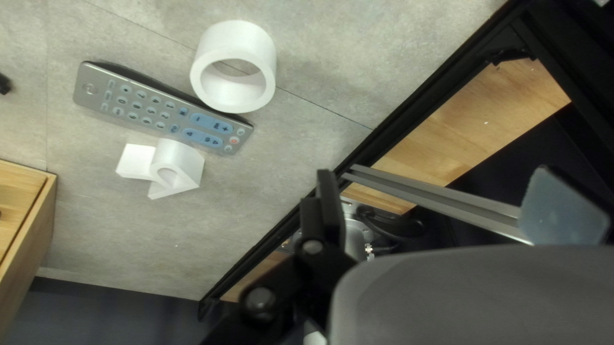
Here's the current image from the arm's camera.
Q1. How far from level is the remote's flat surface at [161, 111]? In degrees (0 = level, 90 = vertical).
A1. 5°

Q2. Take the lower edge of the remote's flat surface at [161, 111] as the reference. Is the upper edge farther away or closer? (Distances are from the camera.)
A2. Closer

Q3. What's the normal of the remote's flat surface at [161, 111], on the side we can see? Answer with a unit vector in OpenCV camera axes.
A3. [0.11, 0.78, -0.62]

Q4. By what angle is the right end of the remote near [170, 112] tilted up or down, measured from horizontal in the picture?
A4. Down by 22°

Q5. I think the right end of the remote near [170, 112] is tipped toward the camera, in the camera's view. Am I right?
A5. No

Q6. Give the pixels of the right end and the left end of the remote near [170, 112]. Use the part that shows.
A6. [248, 143] and [76, 74]

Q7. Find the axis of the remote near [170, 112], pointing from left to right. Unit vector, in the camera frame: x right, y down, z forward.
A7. [0.80, 0.31, 0.52]

